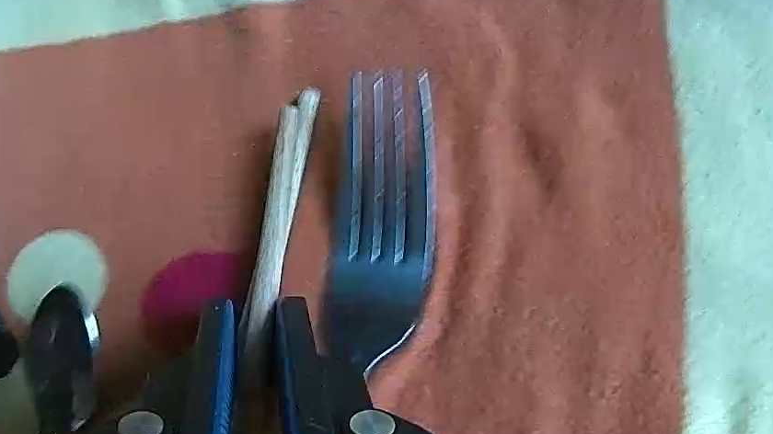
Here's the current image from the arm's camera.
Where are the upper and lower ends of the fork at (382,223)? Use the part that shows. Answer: (394,70) and (362,376)
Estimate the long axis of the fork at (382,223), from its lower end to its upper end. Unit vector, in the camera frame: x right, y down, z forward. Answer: (0.09, -0.95, 0.29)
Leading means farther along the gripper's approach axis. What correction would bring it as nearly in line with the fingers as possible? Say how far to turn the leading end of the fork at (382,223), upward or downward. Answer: Turn it downward by 55°.
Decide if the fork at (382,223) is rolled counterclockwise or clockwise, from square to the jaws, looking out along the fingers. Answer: Clockwise.
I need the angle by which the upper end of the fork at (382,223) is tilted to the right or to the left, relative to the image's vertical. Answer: To the right by 6°.
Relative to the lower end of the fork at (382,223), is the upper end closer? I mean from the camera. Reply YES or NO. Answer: NO
